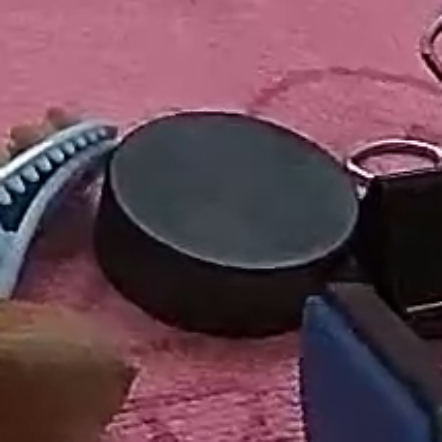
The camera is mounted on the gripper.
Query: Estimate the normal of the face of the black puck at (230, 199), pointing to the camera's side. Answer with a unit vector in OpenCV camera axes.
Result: x=0.19, y=-0.74, z=-0.65
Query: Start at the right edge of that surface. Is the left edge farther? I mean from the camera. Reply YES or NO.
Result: NO
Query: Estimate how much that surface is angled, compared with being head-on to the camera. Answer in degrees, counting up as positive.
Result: 50
